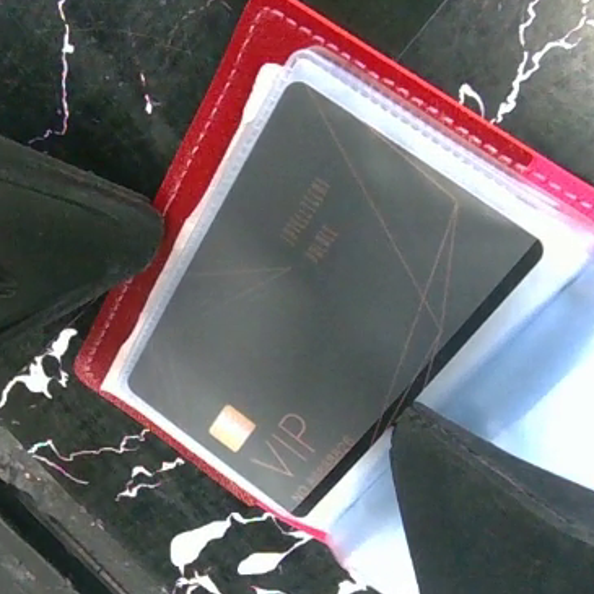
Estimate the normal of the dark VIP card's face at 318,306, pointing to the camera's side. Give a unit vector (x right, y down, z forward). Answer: [-0.22, 0.38, -0.90]
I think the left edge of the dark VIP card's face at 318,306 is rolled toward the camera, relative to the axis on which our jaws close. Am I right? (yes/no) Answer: no
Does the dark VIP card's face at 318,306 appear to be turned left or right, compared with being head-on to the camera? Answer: left
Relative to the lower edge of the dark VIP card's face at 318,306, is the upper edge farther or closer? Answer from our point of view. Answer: closer
